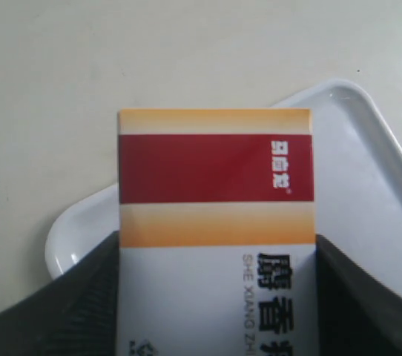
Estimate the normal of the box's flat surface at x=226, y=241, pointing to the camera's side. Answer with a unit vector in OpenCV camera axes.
(0.03, -0.07, -1.00)

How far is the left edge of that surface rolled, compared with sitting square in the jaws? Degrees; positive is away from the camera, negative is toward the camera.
-4

